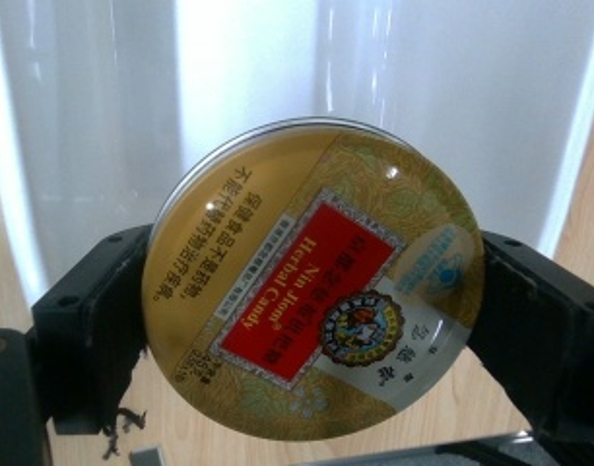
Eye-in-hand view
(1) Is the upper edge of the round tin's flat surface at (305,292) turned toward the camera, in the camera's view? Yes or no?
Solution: yes
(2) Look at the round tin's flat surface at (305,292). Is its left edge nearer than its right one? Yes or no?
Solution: yes
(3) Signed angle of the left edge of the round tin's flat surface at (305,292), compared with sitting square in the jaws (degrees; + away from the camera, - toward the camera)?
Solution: -4
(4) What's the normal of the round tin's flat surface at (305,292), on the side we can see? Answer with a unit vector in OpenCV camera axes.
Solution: x=0.15, y=0.28, z=-0.95
